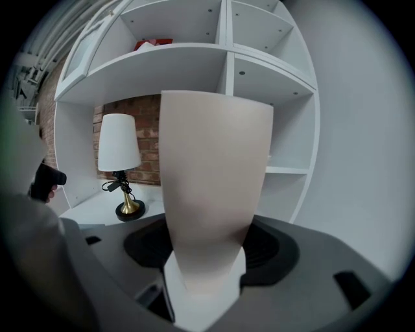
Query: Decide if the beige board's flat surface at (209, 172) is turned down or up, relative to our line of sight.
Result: Down.
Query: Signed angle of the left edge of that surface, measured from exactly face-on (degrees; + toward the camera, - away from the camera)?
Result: 5
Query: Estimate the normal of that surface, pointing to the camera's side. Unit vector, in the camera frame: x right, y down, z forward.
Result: (0.06, 0.24, -0.97)
